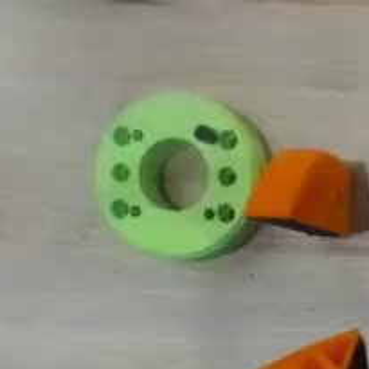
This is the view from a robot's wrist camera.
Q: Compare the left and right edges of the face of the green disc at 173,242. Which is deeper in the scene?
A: Left.
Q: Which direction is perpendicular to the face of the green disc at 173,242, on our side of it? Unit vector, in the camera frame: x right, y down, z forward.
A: [-0.49, -0.14, -0.86]
